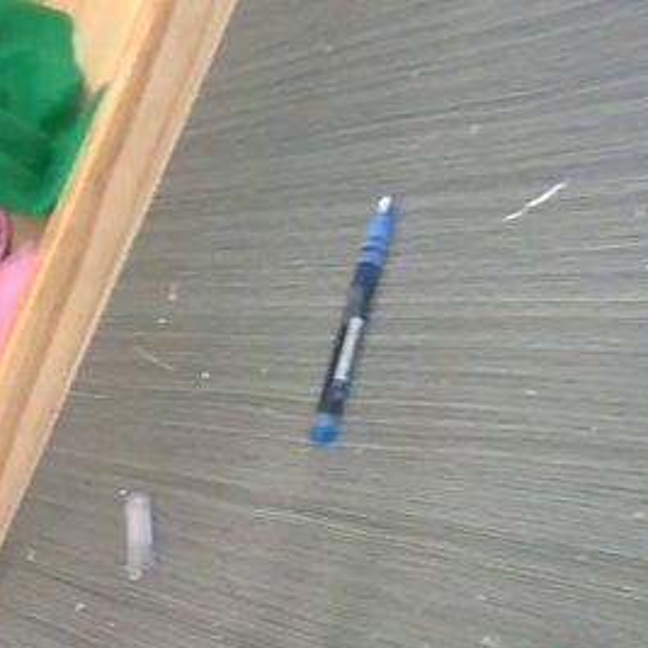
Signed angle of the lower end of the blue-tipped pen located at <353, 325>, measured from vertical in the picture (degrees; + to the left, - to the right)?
16
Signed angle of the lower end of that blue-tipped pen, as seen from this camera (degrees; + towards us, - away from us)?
27
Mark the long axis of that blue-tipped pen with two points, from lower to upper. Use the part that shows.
<319, 443> and <389, 197>
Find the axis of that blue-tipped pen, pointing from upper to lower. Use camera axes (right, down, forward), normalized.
[-0.21, 0.87, -0.45]
